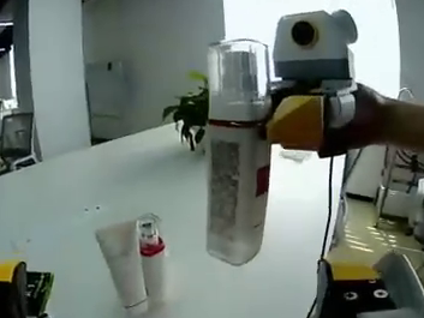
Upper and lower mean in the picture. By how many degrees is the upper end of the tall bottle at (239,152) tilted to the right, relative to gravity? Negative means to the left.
1
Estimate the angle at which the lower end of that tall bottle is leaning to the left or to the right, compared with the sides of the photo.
to the left by 3°
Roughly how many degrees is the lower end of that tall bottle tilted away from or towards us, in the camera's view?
away from us by 16°
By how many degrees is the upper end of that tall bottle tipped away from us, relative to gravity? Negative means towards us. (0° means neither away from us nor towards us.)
5
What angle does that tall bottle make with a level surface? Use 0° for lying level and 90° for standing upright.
85°
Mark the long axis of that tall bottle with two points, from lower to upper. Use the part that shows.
(229,264) and (240,40)
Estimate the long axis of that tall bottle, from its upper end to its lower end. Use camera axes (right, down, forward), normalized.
[-0.03, 0.97, 0.26]
